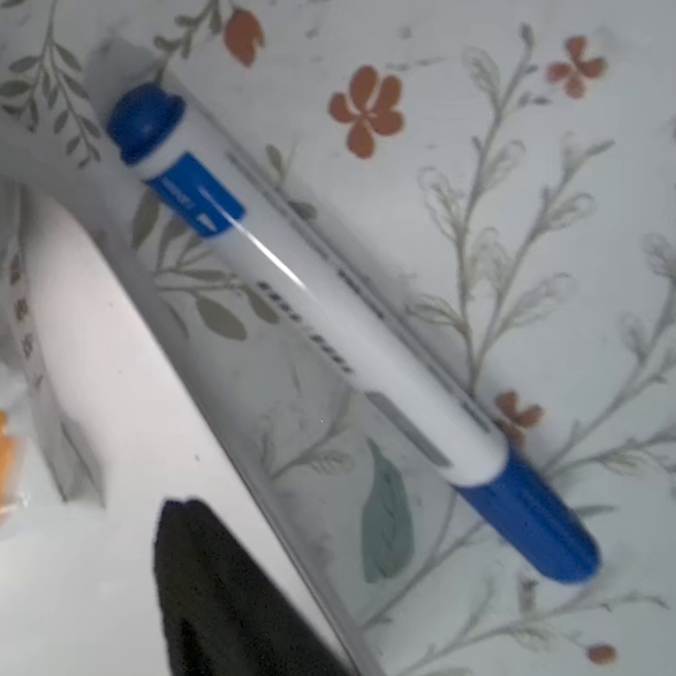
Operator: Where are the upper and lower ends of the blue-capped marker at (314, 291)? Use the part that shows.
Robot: (125, 94) and (590, 578)
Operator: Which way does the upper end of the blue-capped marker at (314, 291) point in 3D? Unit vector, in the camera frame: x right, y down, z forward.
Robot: x=-0.53, y=-0.56, z=-0.63
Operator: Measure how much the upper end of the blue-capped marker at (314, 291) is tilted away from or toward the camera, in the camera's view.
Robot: 42° toward
